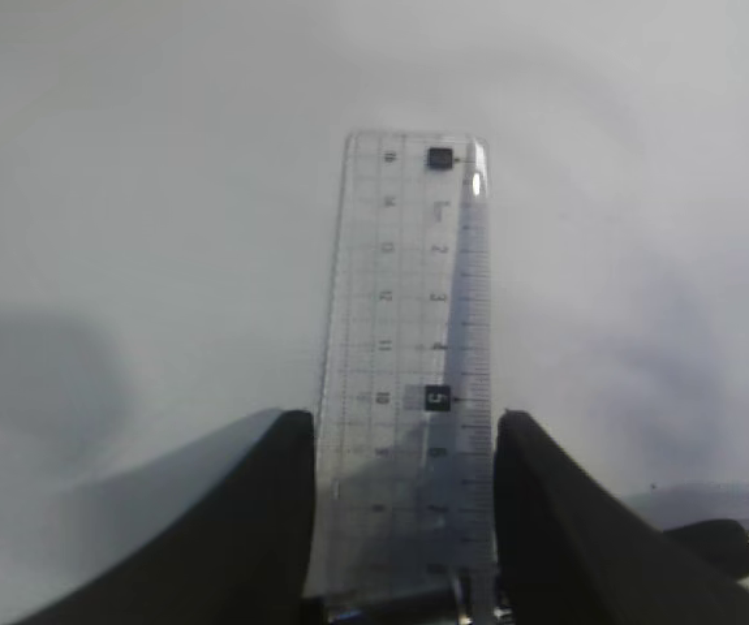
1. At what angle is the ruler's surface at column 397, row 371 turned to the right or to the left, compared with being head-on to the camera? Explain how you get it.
Normal (right, down, forward): x=0.06, y=-0.14, z=-0.99
Result: 5 degrees right
